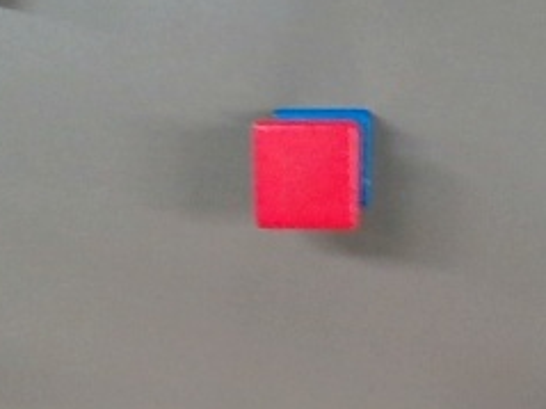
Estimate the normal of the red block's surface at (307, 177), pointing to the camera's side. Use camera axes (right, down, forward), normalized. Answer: [-0.16, 0.16, -0.97]
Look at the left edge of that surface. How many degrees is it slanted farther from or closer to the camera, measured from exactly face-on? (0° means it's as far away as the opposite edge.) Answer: 7° farther from the camera.
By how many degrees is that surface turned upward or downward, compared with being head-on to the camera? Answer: 8° downward.
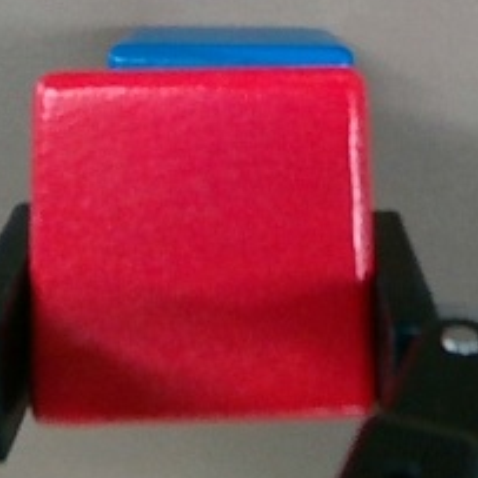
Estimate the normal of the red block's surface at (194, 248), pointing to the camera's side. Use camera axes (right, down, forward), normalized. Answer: [0.00, 0.12, -0.99]
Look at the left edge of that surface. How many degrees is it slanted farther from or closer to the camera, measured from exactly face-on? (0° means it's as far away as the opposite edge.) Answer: 3° farther from the camera.
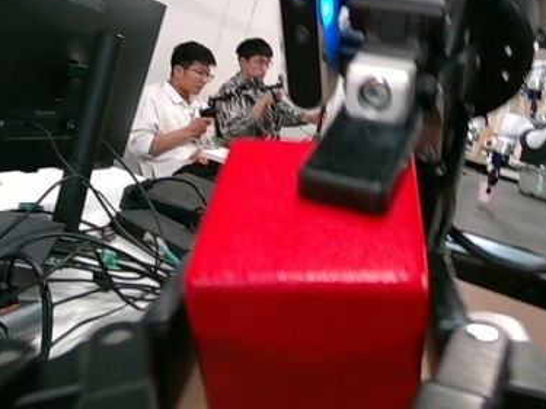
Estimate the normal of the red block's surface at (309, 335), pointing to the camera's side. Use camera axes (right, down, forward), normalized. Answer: [-0.12, 0.62, -0.77]
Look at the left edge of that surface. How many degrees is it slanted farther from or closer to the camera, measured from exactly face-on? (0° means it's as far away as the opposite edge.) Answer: 6° farther from the camera.
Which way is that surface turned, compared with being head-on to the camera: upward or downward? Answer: Downward.
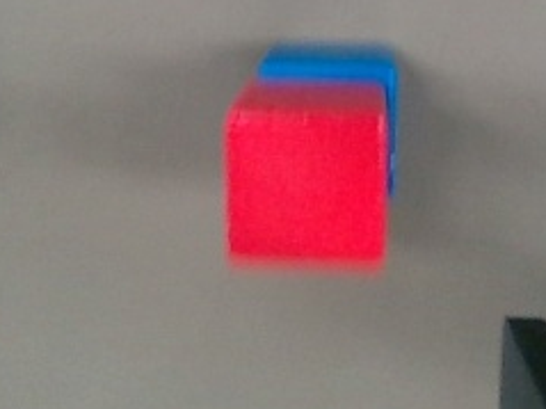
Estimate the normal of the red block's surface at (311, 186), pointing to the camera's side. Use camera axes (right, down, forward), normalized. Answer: [-0.11, 0.38, -0.92]
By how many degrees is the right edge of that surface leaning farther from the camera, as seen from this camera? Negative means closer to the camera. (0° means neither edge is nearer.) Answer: -4
